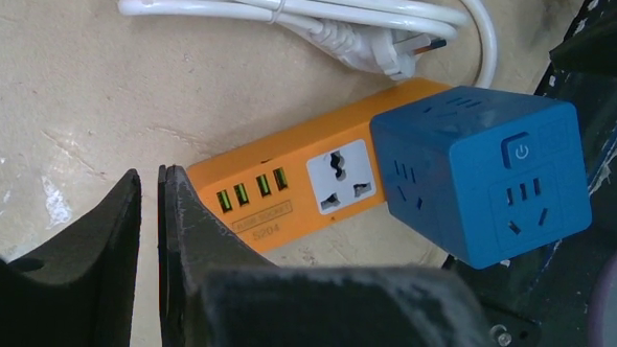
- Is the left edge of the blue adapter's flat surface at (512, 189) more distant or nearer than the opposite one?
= nearer
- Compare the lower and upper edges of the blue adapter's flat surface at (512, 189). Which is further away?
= lower
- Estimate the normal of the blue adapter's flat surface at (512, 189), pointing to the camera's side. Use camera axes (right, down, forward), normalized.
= (0.38, 0.30, -0.88)
